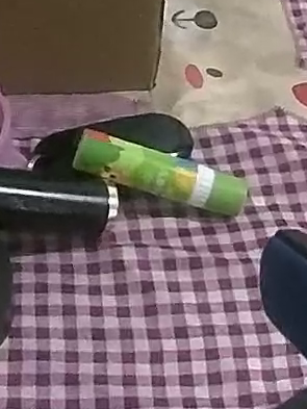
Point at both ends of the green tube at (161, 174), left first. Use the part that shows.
(78, 145) and (244, 202)

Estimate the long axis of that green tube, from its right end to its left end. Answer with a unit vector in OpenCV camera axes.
[-0.93, -0.32, -0.19]

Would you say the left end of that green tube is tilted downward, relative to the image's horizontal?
nope

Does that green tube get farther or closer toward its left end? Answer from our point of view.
closer

